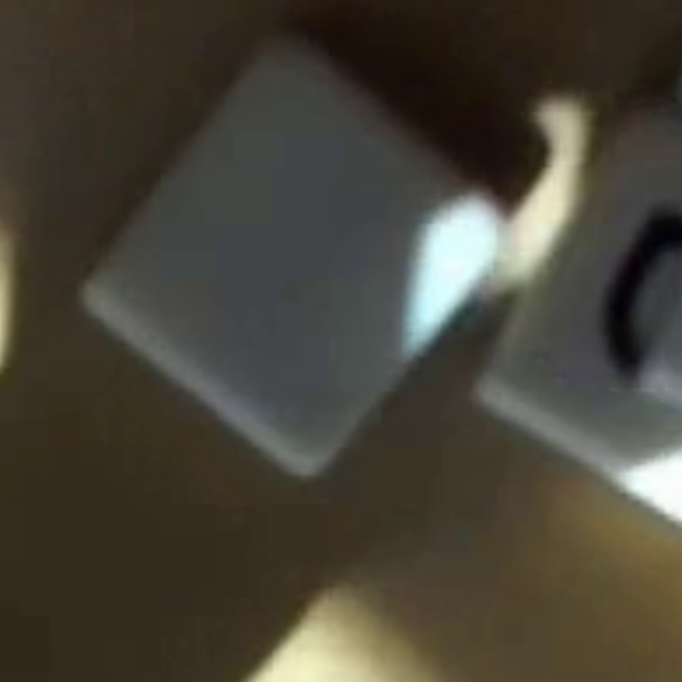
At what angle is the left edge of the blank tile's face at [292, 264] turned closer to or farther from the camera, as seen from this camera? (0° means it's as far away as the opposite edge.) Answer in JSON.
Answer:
{"direction": "closer", "degrees": 7}
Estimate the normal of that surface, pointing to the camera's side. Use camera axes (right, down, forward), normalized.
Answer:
x=0.15, y=0.00, z=-0.99
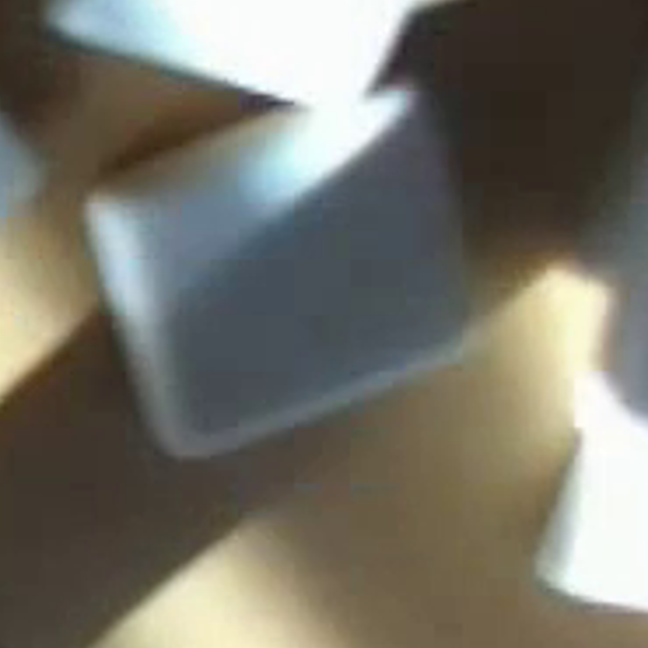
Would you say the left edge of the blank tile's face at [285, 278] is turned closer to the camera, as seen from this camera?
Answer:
yes
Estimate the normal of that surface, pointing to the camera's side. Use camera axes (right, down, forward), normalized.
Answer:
x=0.47, y=0.35, z=-0.81
